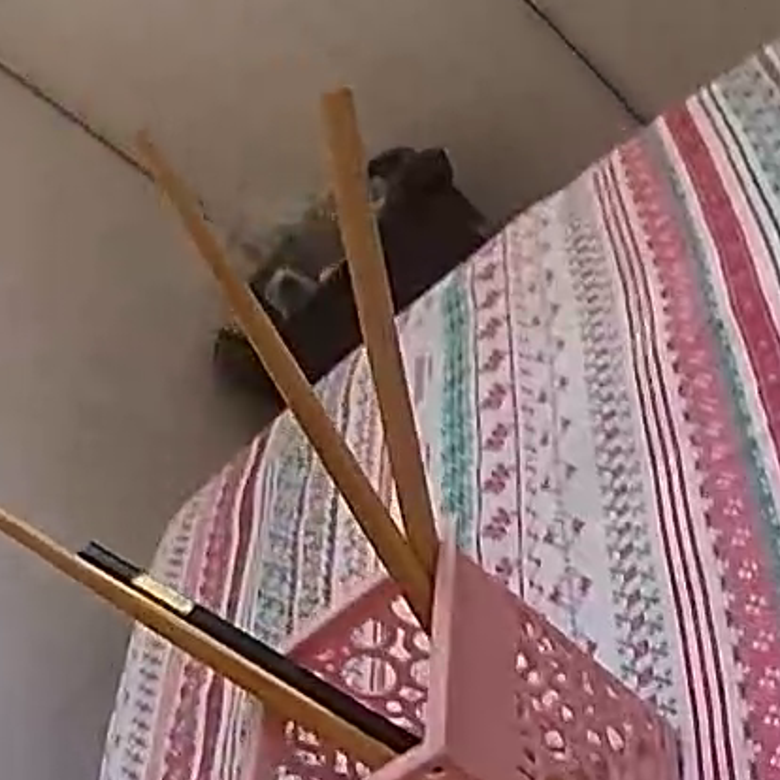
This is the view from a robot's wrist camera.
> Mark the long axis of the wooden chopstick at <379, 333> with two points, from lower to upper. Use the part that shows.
<431, 579> and <333, 89>
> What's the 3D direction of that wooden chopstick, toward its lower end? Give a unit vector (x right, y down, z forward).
(0.21, 0.96, 0.19)
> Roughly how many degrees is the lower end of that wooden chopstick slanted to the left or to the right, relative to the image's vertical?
11° right.
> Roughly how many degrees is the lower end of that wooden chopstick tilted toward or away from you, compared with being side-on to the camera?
9° away.
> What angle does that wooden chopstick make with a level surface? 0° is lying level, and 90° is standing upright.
53°.
